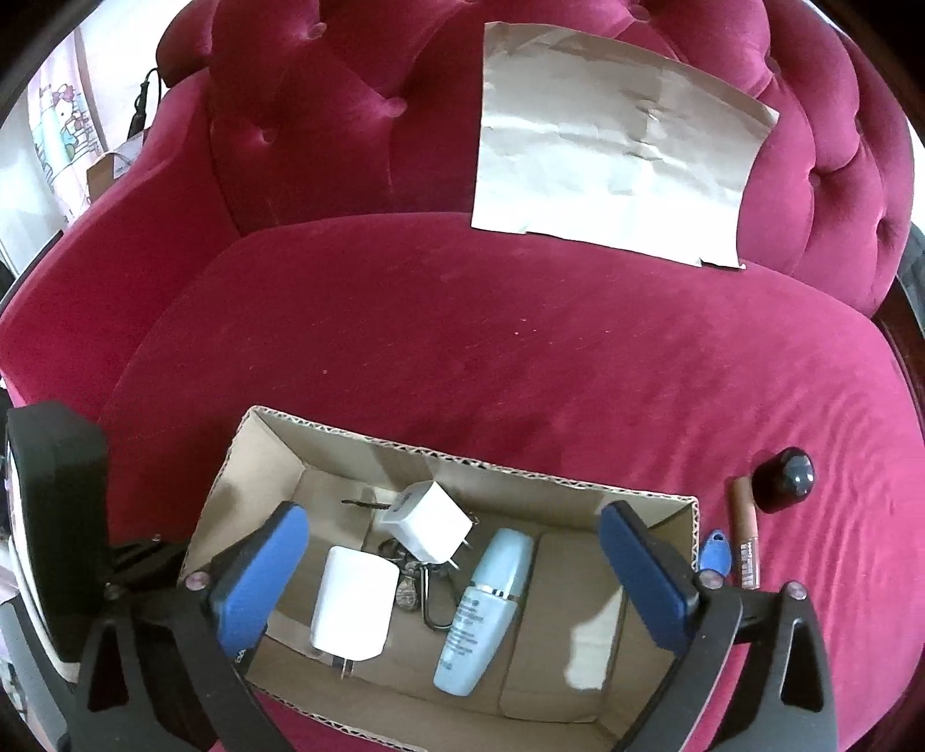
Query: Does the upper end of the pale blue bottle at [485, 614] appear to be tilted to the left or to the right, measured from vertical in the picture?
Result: Right
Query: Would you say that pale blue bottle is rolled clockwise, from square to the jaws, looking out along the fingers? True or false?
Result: True
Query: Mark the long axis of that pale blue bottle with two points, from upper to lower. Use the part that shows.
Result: [518, 531] and [448, 693]
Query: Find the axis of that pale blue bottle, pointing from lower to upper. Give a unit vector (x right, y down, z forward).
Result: x=0.38, y=-0.76, z=0.52
